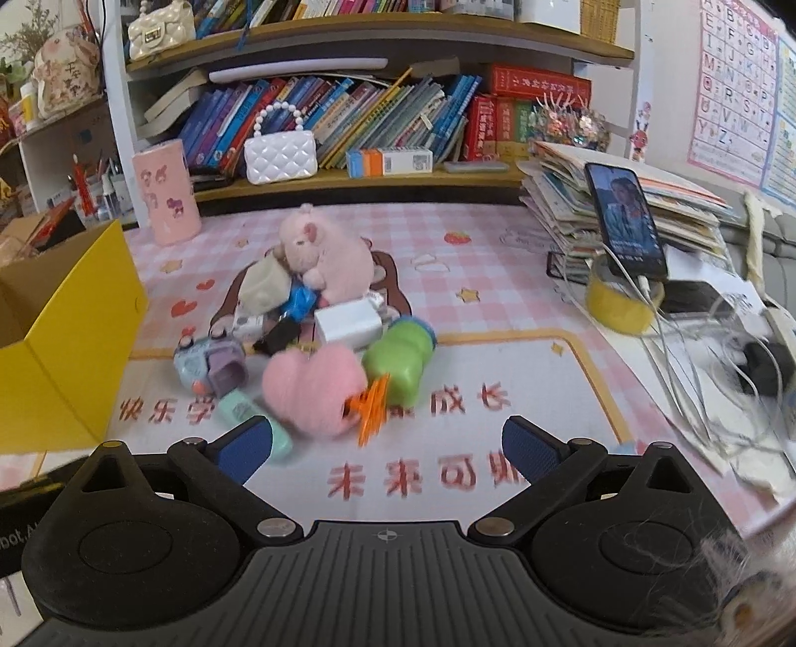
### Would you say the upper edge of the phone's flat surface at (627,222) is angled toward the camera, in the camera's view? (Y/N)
N

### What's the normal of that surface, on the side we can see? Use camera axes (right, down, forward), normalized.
[-0.12, -0.40, -0.91]

